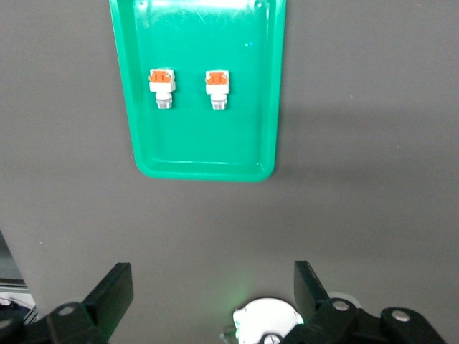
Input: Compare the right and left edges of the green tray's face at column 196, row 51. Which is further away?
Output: Left.
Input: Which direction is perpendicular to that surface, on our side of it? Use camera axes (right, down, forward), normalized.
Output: x=-0.09, y=0.42, z=-0.90
